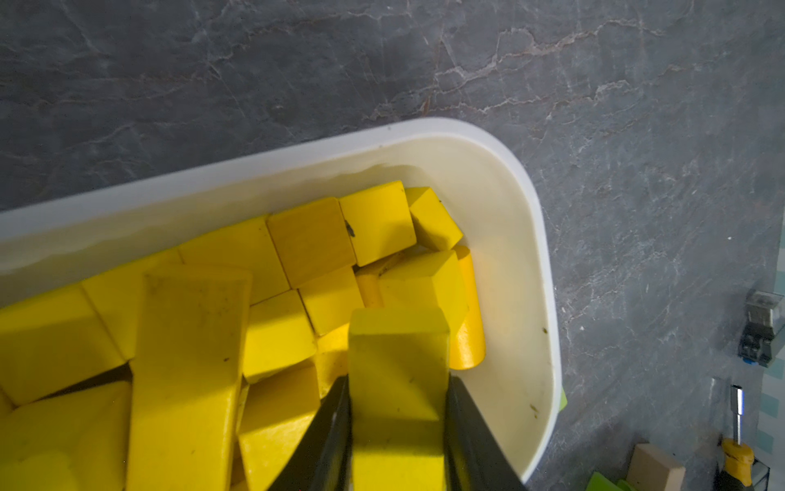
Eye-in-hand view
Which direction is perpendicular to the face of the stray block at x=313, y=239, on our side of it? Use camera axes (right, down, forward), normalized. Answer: (0.32, 0.15, -0.94)
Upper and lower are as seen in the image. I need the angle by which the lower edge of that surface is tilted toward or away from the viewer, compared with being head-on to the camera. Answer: Away from the viewer by 7°.
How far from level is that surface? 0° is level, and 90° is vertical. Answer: 1°.
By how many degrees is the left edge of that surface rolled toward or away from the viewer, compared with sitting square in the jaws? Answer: Toward the viewer by 19°.
